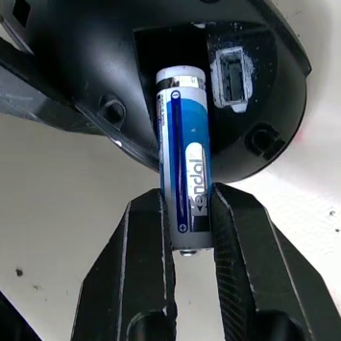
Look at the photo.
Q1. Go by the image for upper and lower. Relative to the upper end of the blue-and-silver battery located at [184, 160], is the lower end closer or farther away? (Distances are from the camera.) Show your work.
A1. Ends: lower [188, 253]; upper [180, 66]
Axis, upper to lower (right, down, forward): x=0.04, y=0.98, z=-0.17
Result: Closer

